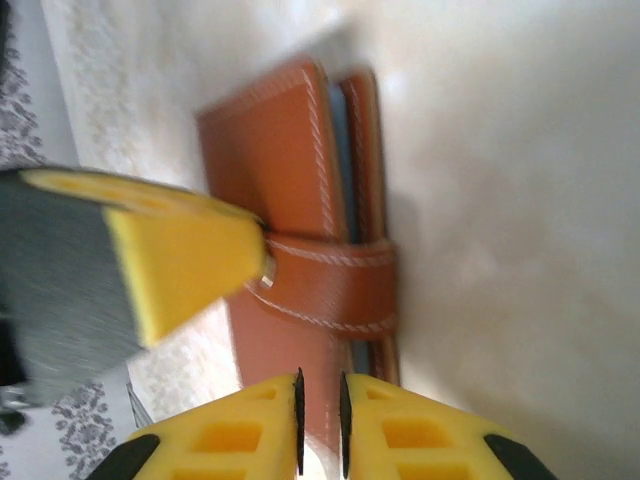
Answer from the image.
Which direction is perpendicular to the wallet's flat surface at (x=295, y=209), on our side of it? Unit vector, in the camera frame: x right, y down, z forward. x=-0.80, y=0.21, z=-0.57
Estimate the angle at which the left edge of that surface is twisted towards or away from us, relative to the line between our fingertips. away from us by 53 degrees
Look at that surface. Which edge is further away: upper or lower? the lower edge
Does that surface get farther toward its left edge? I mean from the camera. yes
